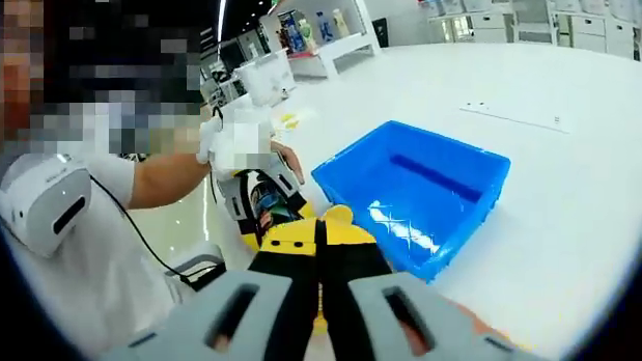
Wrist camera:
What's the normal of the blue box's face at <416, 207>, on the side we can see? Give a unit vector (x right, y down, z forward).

[-0.36, -0.71, -0.61]

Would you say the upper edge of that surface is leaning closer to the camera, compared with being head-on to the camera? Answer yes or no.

No

